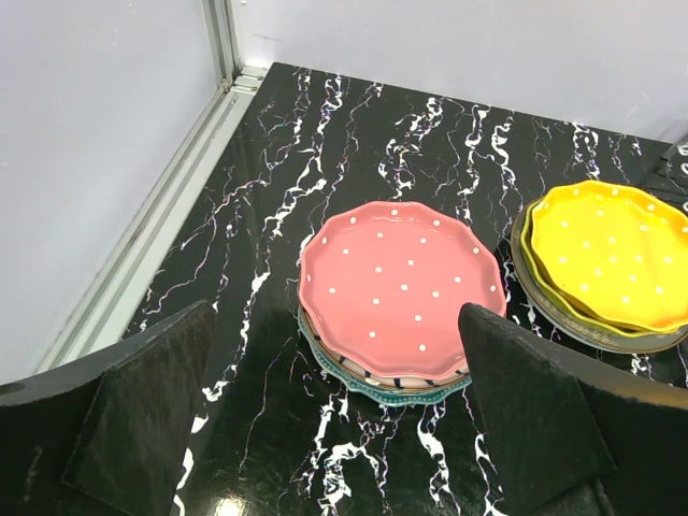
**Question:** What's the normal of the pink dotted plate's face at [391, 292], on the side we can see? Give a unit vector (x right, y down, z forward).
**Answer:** x=0.07, y=-0.56, z=-0.83

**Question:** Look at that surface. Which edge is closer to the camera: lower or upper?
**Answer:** lower

